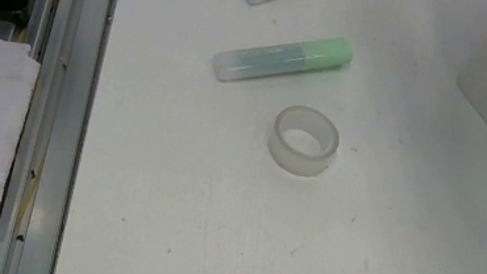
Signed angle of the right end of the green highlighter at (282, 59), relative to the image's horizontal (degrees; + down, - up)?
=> -6
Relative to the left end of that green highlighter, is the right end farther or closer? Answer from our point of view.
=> farther
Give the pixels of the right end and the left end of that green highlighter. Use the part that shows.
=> (352, 52) and (213, 67)
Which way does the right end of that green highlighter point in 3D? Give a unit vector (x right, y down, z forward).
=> [0.95, -0.13, 0.28]
